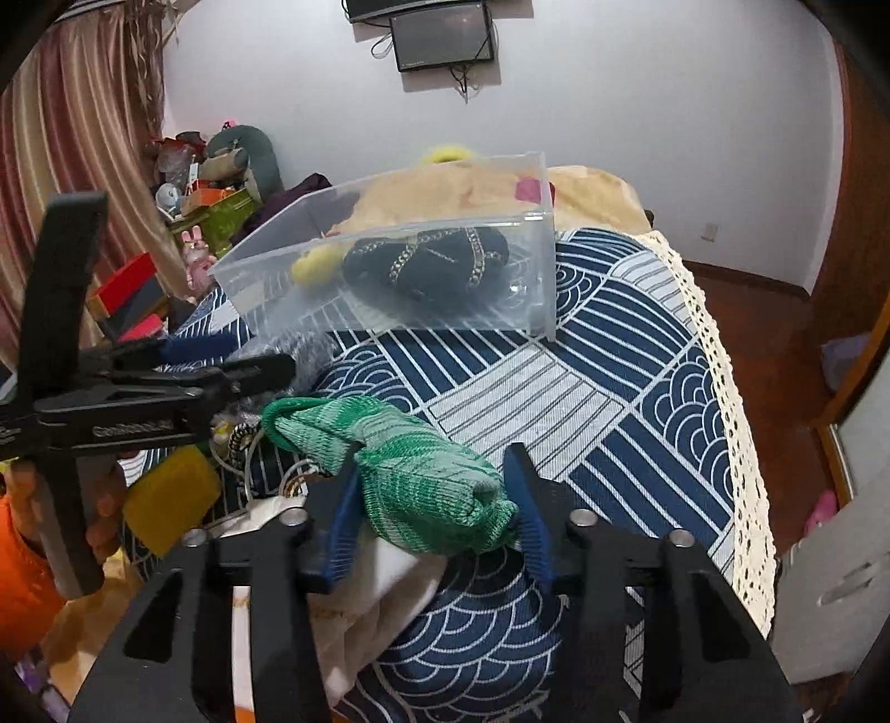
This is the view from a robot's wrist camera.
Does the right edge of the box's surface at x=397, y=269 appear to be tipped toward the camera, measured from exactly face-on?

yes

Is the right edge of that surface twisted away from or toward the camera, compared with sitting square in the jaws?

toward

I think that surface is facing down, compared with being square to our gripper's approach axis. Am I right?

yes

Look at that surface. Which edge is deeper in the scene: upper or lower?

lower

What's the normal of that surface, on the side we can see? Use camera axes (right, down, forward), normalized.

x=-0.23, y=0.75, z=-0.62

